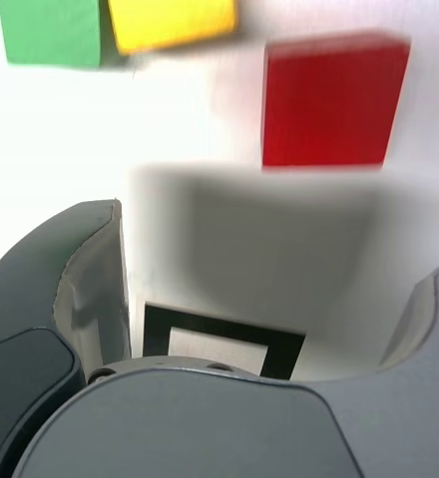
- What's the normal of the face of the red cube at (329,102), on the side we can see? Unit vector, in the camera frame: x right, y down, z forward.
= (-0.08, 0.51, -0.86)
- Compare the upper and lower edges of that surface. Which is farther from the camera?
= lower
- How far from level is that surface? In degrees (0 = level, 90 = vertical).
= 0°
